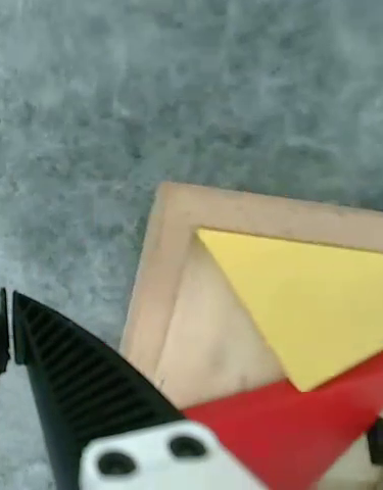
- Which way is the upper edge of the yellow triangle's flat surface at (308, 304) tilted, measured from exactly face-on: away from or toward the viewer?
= toward
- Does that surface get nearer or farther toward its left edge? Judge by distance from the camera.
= nearer
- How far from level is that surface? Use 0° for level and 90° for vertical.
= 2°
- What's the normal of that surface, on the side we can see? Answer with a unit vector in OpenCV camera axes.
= [0.28, 0.34, -0.89]
